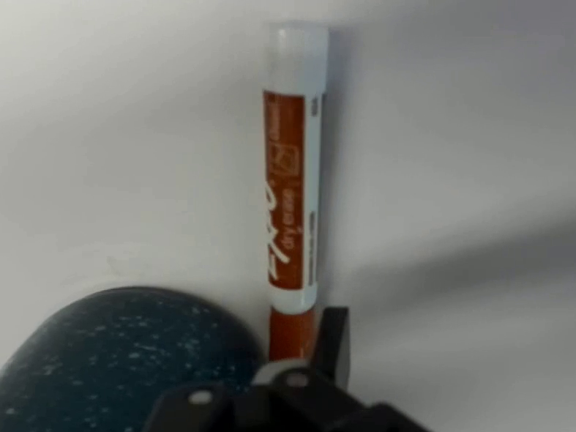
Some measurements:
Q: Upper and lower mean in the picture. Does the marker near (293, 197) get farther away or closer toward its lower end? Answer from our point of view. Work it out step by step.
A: Ends: lower (293, 359); upper (292, 21)
Axis, upper to lower (right, down, forward): (0.00, 0.92, 0.39)
Result: Farther away.
